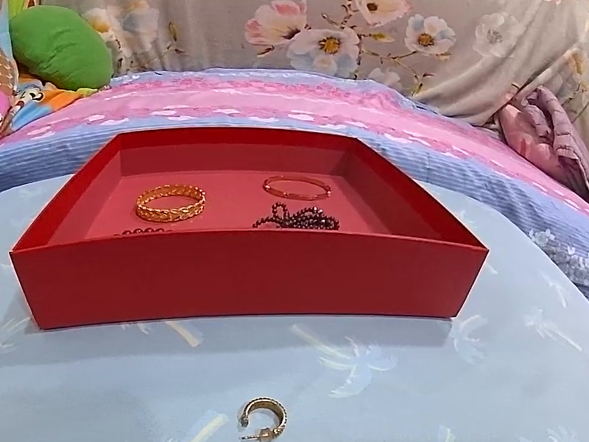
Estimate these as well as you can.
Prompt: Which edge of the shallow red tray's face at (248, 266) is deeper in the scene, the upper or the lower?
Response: lower

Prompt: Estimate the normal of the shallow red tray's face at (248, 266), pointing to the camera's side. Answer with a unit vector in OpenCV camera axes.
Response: (0.17, 0.47, -0.87)

